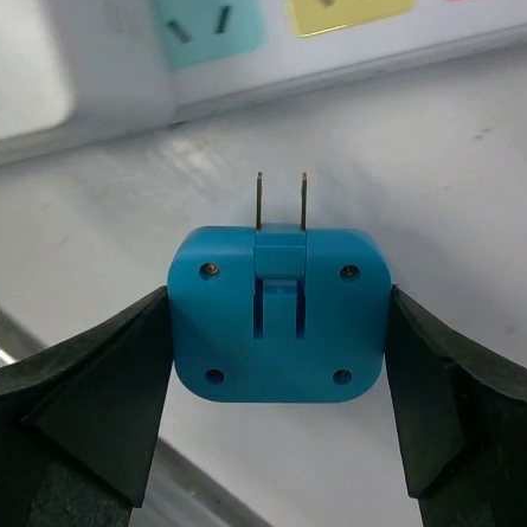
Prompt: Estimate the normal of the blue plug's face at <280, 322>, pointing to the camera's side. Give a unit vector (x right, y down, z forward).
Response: x=-0.06, y=0.37, z=-0.93

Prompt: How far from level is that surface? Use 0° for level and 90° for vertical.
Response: 7 deg

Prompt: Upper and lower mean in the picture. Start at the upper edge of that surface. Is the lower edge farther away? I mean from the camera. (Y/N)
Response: Y

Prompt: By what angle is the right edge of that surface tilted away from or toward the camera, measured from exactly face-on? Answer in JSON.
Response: {"direction": "toward", "degrees": 1}

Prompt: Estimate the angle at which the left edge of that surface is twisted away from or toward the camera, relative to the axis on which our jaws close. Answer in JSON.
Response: {"direction": "toward", "degrees": 1}

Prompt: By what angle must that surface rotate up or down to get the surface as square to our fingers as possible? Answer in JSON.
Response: {"turn": "down", "degrees": 31}

